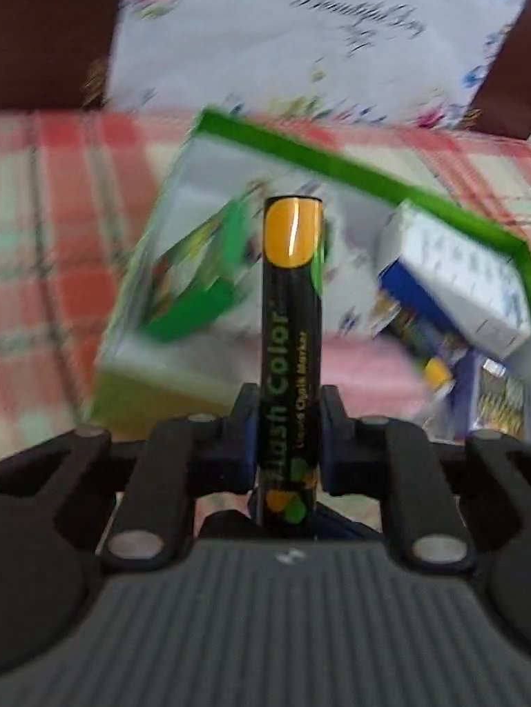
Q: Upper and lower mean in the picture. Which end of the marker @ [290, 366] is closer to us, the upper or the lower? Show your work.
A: Ends: upper [295, 196]; lower [284, 536]
Axis, lower to upper (right, down, forward): (0.03, -0.99, -0.13)
Result: the upper end
